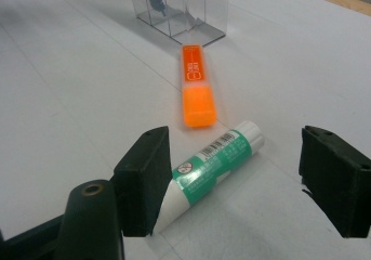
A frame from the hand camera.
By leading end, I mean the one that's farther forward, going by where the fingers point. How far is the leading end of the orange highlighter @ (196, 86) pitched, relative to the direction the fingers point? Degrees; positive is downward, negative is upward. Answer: -31
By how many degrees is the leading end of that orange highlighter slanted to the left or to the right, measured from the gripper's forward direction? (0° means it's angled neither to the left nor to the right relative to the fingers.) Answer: left by 9 deg
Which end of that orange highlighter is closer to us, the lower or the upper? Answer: lower
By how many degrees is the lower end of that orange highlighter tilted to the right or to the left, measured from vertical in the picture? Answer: right by 8 deg
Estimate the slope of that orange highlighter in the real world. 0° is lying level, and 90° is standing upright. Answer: 1 deg
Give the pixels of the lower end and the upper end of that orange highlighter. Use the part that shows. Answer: (201, 126) and (190, 44)
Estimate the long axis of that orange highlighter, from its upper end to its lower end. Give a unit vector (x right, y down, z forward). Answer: x=0.06, y=0.75, z=-0.65
